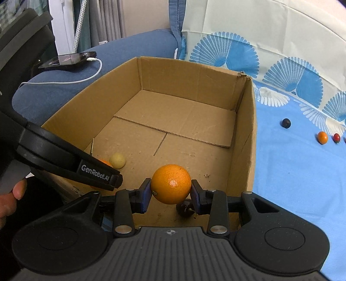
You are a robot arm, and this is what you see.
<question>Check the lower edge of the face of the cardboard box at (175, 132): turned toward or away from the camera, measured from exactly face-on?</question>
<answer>Toward the camera</answer>
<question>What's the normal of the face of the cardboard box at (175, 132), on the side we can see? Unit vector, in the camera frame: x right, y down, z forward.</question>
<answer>(-0.01, -0.68, -0.74)</answer>
